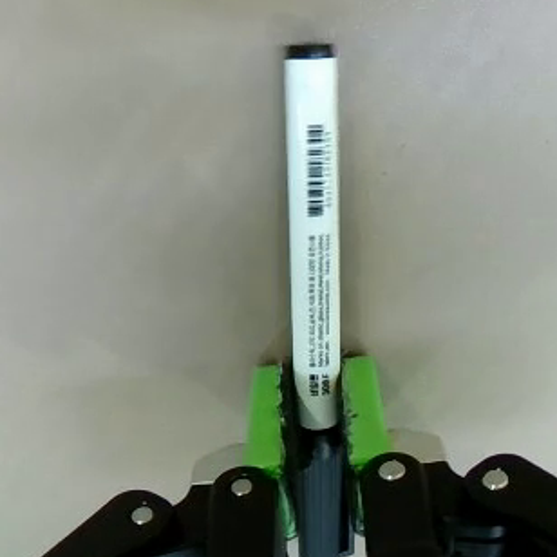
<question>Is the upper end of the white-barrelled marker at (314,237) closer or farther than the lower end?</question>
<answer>Closer</answer>
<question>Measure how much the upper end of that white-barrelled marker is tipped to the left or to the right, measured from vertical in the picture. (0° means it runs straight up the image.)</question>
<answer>1 degree left</answer>
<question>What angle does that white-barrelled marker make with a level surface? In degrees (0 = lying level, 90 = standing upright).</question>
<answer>7 degrees</answer>
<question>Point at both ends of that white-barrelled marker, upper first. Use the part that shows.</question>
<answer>(308,45) and (317,429)</answer>
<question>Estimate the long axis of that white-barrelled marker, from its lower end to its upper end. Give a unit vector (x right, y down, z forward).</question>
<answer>[-0.03, -0.96, -0.29]</answer>
